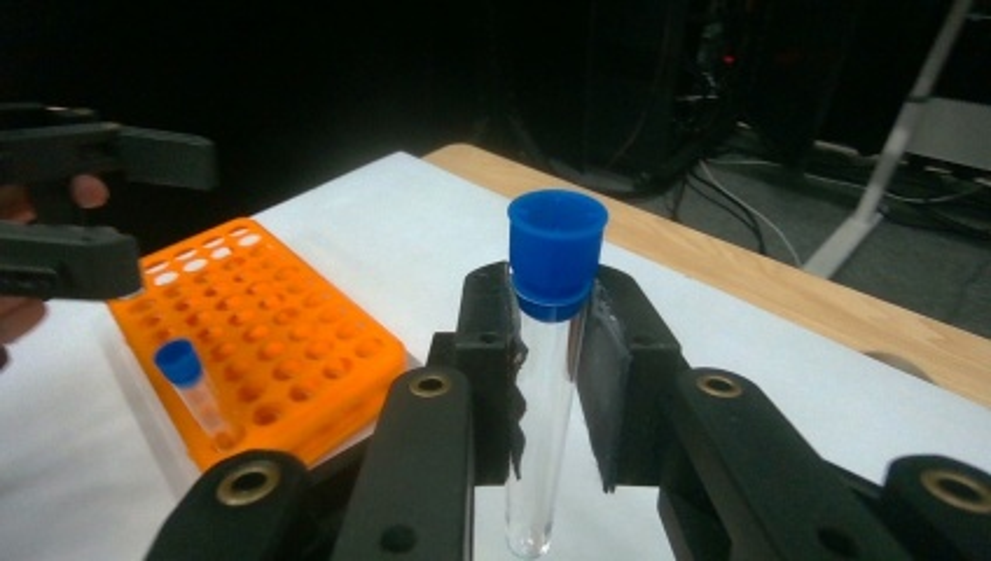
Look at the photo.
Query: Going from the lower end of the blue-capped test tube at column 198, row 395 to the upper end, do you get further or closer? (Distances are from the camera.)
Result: closer
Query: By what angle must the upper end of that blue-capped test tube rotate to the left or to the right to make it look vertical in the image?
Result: turn it right by 31°
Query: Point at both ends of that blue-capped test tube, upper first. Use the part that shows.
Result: column 167, row 343 and column 228, row 447
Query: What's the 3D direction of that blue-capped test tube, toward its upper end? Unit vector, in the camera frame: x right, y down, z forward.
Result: (0.14, -0.66, -0.74)
